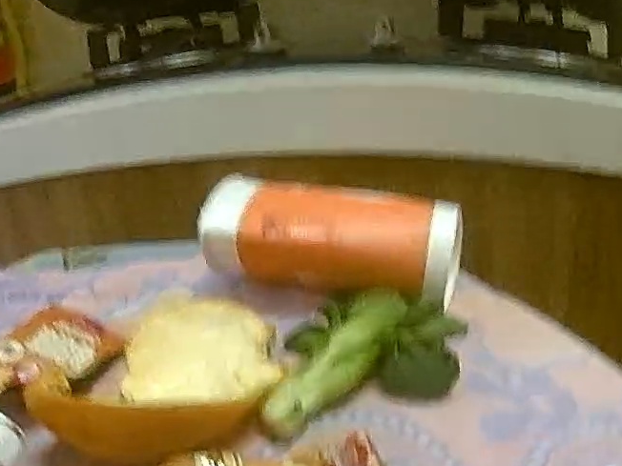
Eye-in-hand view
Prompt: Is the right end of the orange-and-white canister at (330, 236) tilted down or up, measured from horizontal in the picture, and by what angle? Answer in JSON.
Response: {"direction": "down", "degrees": 9}

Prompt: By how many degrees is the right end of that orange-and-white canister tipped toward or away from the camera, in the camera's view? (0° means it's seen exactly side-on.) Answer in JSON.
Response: {"direction": "toward", "degrees": 11}

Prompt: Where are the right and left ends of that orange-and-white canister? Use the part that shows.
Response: (461, 260) and (198, 220)

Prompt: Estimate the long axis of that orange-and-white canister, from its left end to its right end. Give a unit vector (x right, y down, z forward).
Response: (0.97, 0.14, -0.22)

